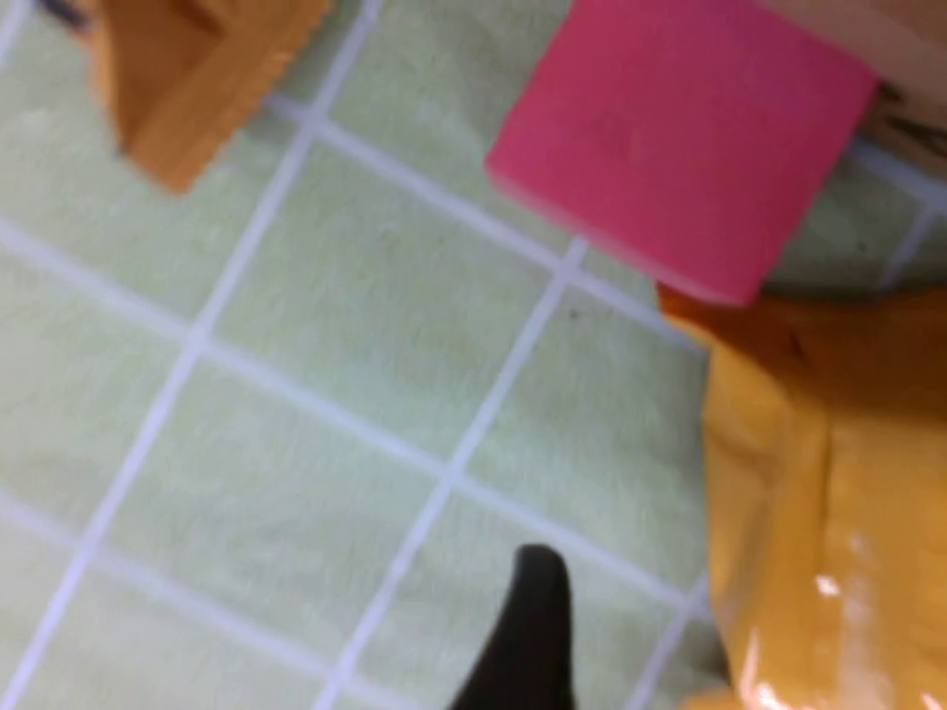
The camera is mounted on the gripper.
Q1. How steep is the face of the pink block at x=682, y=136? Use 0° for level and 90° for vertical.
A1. 5°

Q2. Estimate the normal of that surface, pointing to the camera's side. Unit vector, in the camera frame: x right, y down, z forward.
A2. (-0.04, 0.11, -0.99)

